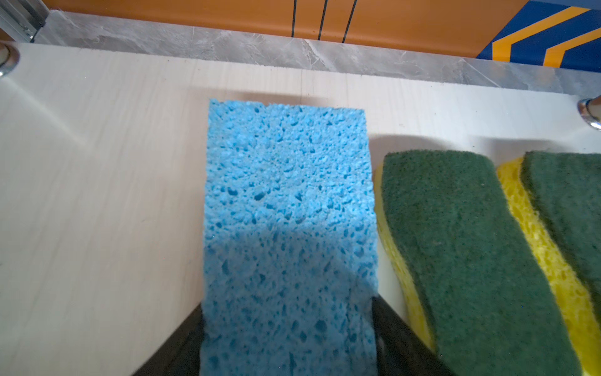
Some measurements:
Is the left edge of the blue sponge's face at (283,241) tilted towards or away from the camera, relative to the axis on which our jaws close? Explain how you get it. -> Normal (right, down, forward): (0.19, -0.23, -0.95)
Line between the fingertips: (1.00, 0.00, 0.05)
Result: towards the camera
